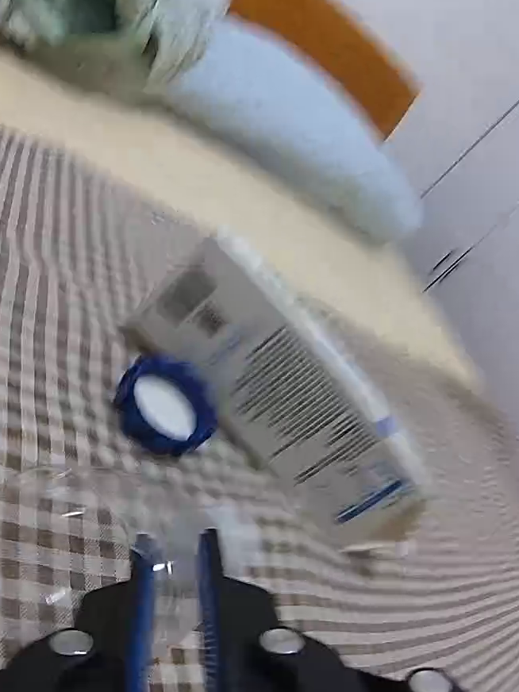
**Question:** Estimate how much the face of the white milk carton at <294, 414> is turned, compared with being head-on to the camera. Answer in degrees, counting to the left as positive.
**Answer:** 3

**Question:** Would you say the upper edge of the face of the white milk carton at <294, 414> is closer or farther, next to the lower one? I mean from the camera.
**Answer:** closer

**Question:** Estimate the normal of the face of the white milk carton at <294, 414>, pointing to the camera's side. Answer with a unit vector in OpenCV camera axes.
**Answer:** (-0.10, 0.27, -0.96)

